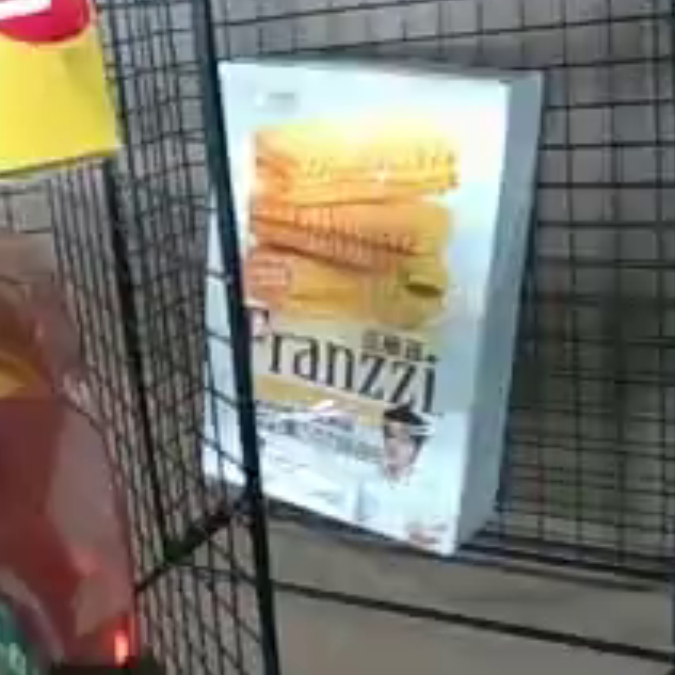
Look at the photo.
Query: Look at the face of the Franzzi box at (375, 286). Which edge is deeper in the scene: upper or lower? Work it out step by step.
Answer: Normal (right, down, forward): (-0.40, 0.29, -0.87)
Result: lower
